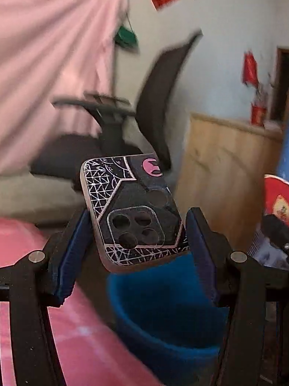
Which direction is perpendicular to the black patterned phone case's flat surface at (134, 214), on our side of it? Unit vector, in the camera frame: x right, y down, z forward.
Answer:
(0.19, -0.48, -0.86)
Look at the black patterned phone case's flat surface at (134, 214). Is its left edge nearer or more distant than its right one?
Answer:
nearer
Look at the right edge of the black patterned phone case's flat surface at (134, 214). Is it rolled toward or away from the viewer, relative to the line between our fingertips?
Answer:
away
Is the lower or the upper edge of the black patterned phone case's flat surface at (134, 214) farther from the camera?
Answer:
upper
